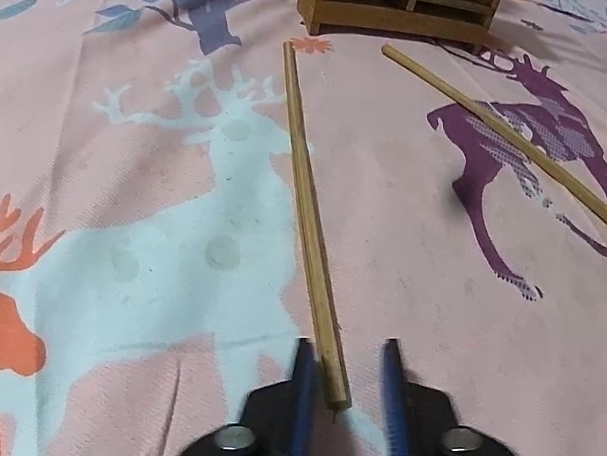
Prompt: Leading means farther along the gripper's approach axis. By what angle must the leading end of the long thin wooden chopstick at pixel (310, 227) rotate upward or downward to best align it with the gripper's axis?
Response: turn it 37° down

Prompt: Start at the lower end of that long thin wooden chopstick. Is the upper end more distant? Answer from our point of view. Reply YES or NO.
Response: YES

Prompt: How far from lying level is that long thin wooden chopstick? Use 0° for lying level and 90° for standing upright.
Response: 0°

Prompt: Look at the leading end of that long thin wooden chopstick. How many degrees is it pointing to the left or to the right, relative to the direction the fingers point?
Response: 11° left

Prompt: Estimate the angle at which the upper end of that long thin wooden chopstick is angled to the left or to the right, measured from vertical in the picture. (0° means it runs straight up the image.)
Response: 8° left

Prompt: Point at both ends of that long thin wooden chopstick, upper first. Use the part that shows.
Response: (286, 41) and (338, 412)

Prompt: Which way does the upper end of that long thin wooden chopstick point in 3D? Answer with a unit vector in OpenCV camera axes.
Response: (-0.10, -0.76, 0.64)

